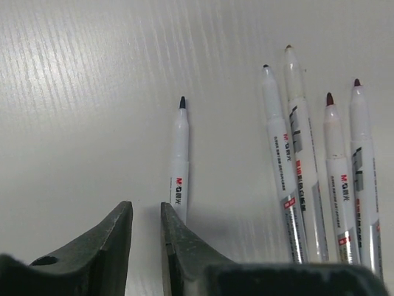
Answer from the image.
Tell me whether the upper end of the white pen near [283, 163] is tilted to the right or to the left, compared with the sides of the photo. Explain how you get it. Ends: upper [265, 65]; lower [300, 263]
Result: Left.
